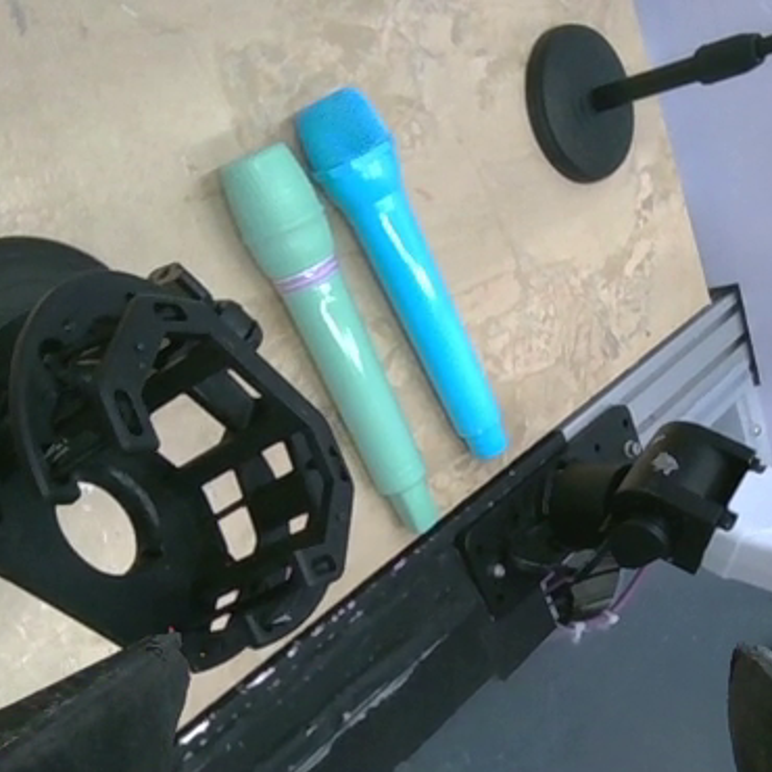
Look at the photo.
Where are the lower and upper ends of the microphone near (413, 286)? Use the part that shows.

(494, 456) and (324, 97)

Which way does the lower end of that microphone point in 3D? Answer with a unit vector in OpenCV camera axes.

[0.43, 0.82, 0.37]

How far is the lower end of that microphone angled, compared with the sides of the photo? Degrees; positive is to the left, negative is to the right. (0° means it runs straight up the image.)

-25

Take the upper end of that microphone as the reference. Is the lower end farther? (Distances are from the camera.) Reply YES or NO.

YES

